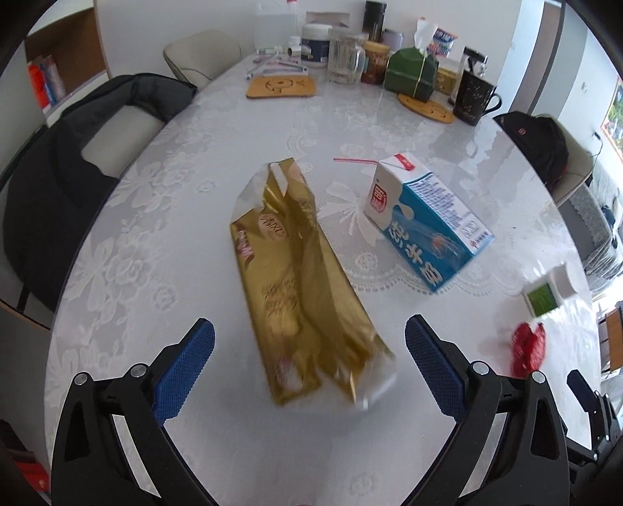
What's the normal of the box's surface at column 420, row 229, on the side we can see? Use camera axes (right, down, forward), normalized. x=-0.85, y=0.42, z=-0.33
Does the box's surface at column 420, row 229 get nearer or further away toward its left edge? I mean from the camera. further away
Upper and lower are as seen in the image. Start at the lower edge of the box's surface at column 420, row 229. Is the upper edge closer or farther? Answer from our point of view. closer
